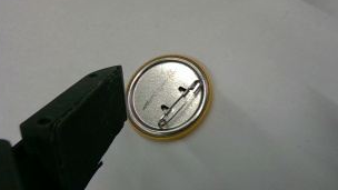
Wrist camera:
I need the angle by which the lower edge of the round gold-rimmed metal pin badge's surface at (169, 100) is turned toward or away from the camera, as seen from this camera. 18 deg toward
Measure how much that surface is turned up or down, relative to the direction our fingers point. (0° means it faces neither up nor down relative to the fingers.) 45 deg up
